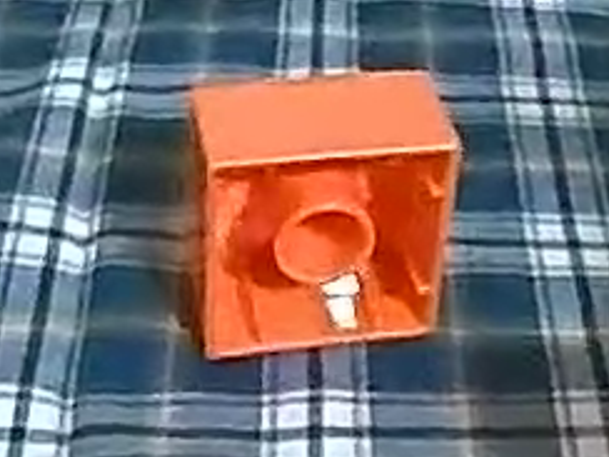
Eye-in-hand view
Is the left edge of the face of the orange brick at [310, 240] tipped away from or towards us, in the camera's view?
towards
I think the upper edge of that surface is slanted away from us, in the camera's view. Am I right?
no
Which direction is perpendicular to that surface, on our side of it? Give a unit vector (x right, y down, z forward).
(0.22, 0.55, -0.81)
